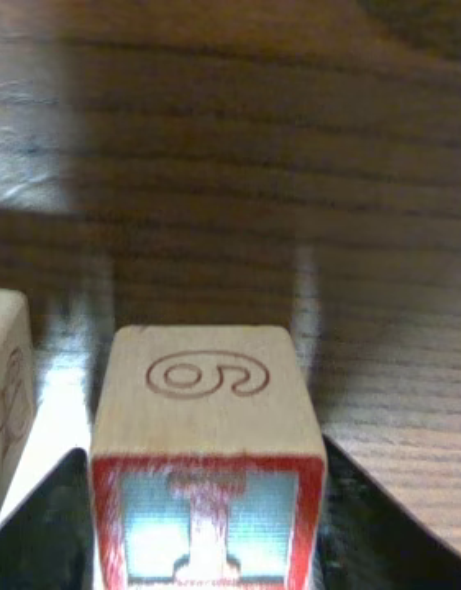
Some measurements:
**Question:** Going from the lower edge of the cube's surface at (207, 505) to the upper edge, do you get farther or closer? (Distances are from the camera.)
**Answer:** closer

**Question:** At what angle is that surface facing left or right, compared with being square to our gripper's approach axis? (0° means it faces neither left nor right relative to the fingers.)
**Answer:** right by 3°

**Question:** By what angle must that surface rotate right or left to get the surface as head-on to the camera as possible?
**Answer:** turn it left by 6°

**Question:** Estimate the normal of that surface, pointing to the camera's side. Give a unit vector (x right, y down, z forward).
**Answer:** (0.12, 0.40, -0.91)

